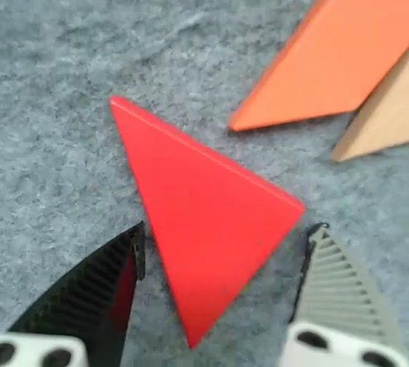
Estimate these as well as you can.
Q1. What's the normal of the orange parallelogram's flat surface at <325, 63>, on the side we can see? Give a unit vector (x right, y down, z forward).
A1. (0.06, 0.34, -0.94)

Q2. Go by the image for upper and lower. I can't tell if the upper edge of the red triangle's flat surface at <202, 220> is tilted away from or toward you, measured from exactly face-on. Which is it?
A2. toward

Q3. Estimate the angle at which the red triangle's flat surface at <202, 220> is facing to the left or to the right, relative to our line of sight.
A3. 0 degrees

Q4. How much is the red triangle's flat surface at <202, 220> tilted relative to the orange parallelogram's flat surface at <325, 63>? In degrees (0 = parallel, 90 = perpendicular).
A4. 3 degrees

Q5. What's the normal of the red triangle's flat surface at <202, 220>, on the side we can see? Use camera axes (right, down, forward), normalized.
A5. (0.01, 0.36, -0.93)

